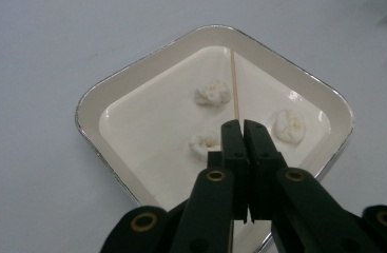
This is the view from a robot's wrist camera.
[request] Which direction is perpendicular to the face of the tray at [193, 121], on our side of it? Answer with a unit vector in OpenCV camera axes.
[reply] [-0.05, -0.53, -0.84]
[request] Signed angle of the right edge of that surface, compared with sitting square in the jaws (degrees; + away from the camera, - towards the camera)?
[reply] 2
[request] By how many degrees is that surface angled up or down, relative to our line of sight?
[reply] 33 degrees up
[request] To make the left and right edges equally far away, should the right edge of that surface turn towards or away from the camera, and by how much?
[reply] turn it 4 degrees away from the camera
